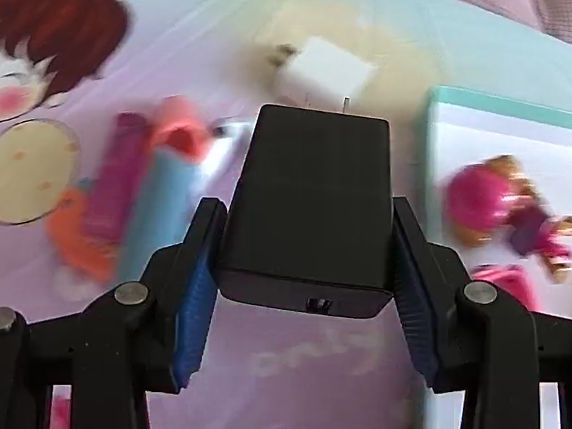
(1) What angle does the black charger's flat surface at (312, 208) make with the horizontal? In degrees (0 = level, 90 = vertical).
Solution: 5 degrees
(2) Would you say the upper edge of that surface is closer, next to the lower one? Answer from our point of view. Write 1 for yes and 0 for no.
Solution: 0
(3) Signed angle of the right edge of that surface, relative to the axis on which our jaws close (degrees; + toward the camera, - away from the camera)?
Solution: -4
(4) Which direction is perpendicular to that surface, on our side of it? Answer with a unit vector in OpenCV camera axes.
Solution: [0.05, -0.43, -0.90]
